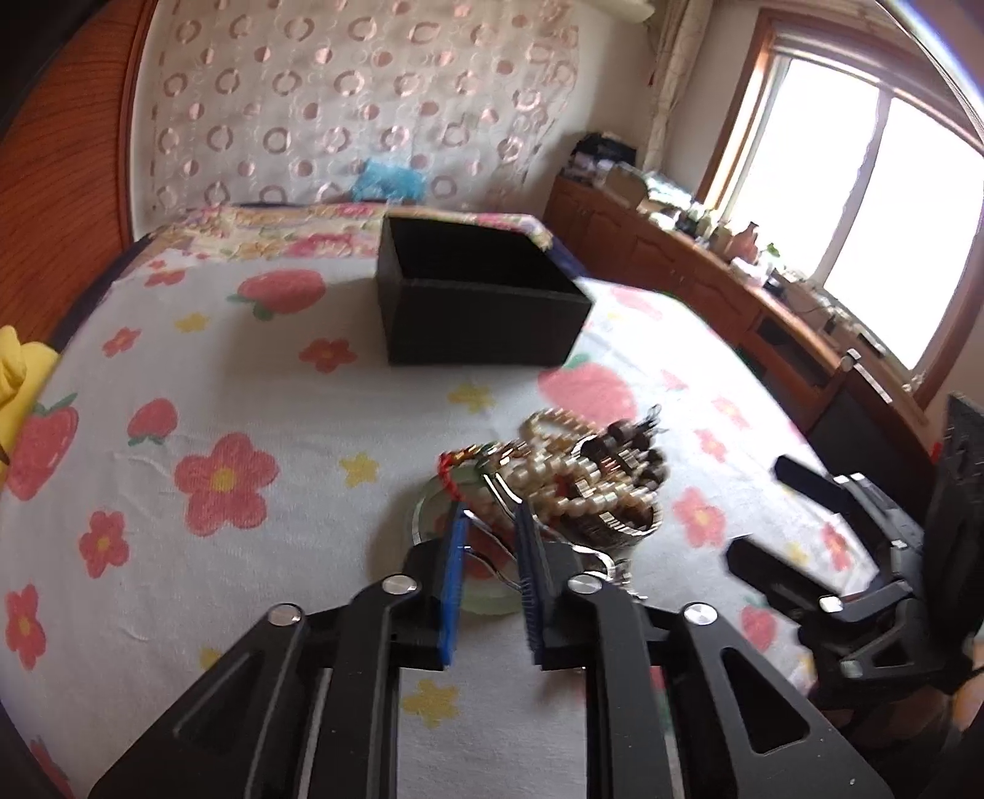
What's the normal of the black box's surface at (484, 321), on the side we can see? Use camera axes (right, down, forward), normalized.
(0.30, 0.70, -0.64)

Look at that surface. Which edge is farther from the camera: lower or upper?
the lower edge

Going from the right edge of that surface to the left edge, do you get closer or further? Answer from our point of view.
closer

